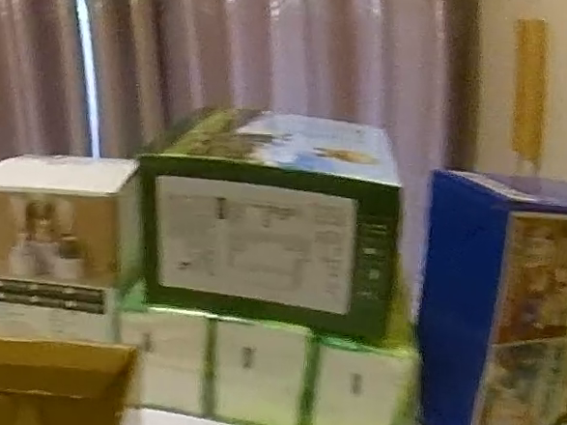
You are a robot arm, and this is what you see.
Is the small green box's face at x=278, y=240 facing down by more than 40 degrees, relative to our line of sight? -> no
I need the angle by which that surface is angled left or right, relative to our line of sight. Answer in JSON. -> {"direction": "left", "degrees": 6}
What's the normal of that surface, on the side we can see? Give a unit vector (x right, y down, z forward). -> (-0.09, 0.25, -0.96)
